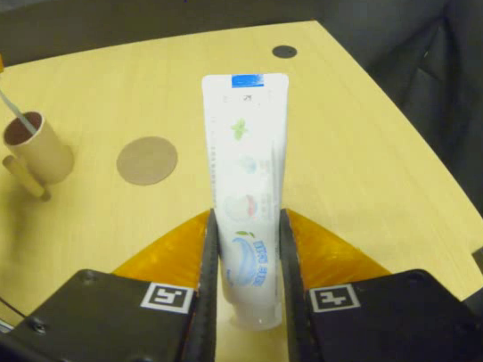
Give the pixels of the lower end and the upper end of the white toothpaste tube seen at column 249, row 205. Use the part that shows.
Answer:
column 254, row 331 and column 246, row 74
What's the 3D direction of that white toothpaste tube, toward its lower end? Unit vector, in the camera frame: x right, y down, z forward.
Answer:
[0.02, 0.94, 0.33]
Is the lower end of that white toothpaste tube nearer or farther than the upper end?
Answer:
farther
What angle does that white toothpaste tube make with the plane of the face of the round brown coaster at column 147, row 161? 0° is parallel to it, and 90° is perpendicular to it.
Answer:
49 degrees
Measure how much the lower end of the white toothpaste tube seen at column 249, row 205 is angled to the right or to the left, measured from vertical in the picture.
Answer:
right by 2 degrees
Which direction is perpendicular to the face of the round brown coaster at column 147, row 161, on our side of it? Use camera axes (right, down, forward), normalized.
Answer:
[-0.05, -0.50, -0.86]
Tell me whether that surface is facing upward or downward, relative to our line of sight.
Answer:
up
